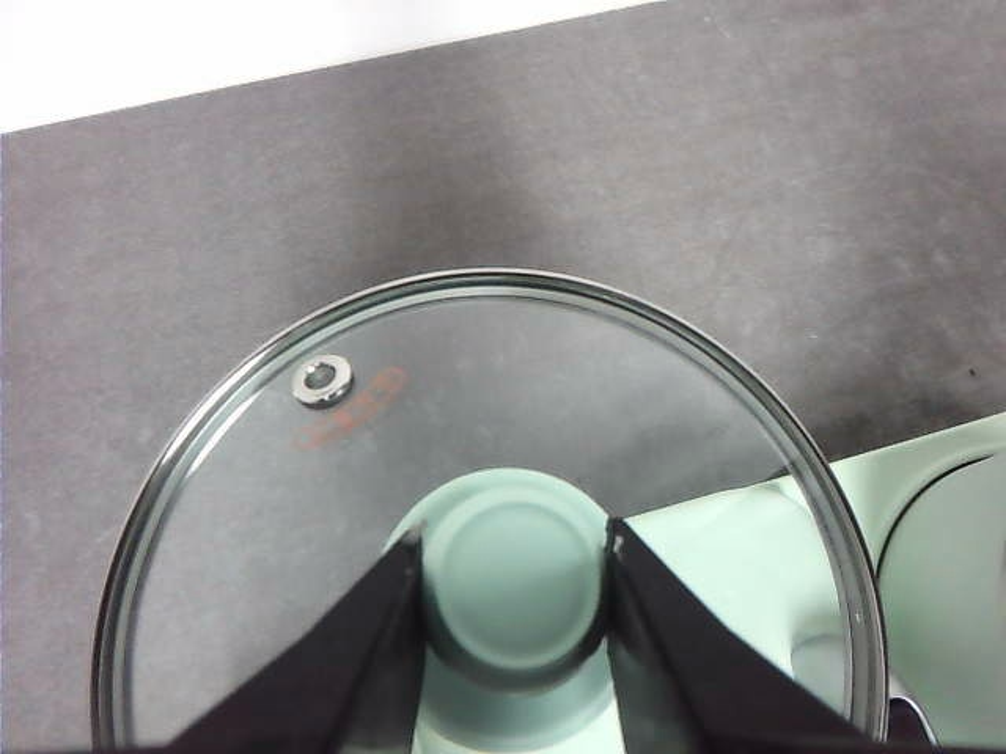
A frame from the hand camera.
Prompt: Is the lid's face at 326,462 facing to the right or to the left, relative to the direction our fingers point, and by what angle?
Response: Right by 10°.

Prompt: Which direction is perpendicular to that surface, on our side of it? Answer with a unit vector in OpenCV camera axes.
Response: [0.12, -0.22, -0.97]

